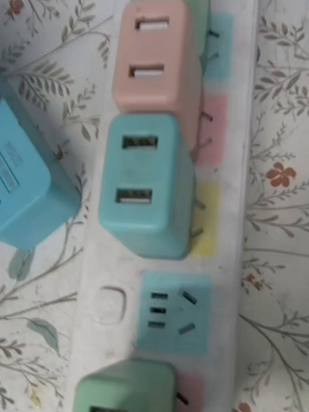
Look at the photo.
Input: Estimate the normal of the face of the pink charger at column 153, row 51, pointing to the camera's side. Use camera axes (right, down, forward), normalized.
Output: [-0.25, -0.35, -0.90]
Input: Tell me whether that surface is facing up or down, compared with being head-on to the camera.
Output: up
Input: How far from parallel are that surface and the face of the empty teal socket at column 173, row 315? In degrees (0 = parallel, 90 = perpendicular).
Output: 2 deg
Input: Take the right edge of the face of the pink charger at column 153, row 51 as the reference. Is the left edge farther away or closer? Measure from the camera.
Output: farther away
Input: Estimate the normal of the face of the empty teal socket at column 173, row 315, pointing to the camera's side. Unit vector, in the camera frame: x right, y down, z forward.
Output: [-0.26, -0.32, -0.91]
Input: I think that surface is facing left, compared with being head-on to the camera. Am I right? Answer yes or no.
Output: yes
